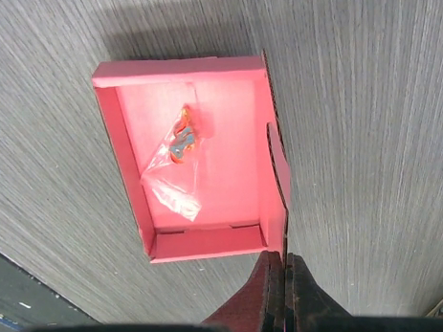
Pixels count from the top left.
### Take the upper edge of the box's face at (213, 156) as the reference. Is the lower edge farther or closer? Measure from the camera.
Farther

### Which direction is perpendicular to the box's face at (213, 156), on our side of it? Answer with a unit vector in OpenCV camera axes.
[0.09, 0.54, -0.84]

